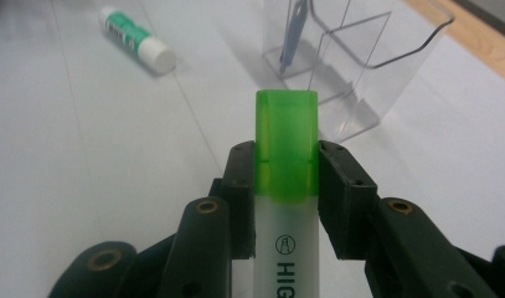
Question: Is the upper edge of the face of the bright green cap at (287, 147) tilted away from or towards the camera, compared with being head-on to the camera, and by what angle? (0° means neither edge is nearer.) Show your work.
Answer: Normal (right, down, forward): [0.07, -0.11, -0.99]
Result: away from the camera by 7°

